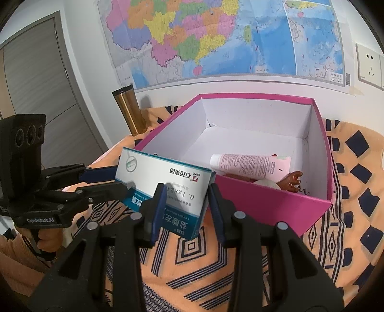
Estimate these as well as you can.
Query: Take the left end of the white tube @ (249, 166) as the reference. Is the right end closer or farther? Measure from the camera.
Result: closer
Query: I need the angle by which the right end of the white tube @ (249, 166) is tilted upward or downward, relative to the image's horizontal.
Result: 7 degrees down
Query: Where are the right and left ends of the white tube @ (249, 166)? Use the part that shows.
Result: (289, 171) and (210, 161)
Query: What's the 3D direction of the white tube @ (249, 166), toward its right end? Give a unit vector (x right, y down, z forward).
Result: [0.80, 0.10, -0.59]
